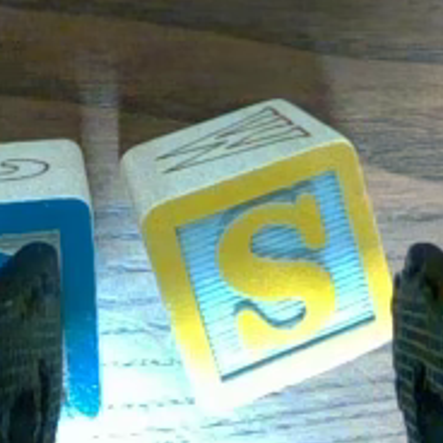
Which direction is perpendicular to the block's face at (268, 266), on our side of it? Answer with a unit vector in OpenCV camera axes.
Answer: (0.19, 0.31, -0.93)
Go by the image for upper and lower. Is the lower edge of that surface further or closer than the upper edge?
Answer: further
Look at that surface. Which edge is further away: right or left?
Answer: right
